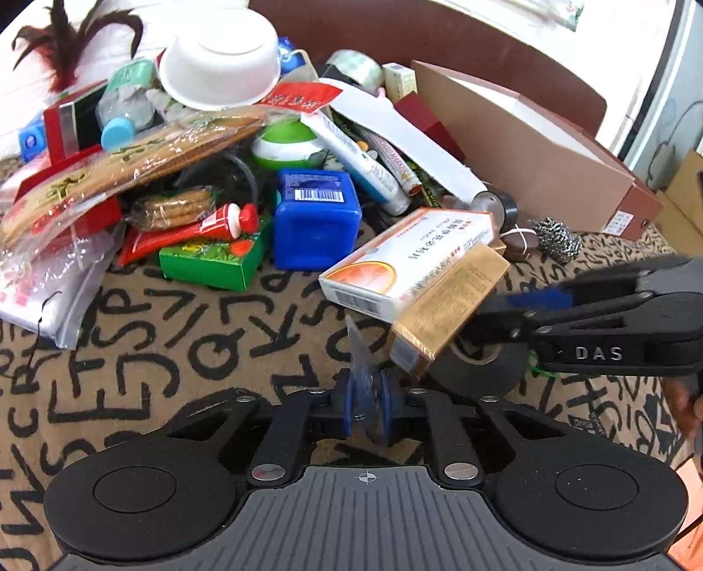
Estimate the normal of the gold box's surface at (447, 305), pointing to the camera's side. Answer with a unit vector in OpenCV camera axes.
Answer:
(0.01, -0.64, -0.76)
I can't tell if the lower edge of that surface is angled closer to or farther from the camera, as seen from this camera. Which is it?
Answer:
Closer.
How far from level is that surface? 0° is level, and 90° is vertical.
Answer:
11 degrees.
